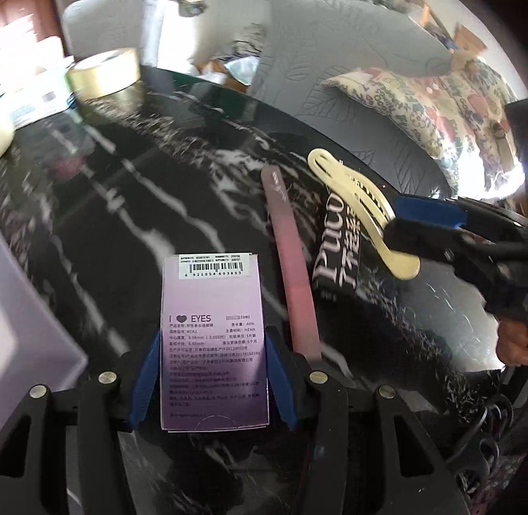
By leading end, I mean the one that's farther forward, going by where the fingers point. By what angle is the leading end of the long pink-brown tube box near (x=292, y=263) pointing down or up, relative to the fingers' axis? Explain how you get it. Ends: upper (x=268, y=165); lower (x=307, y=363)
Axis, lower to upper (right, down, forward): x=-0.14, y=-0.90, z=0.42
Fingers: x=-0.22, y=-0.22, z=0.95
Result: 51° up
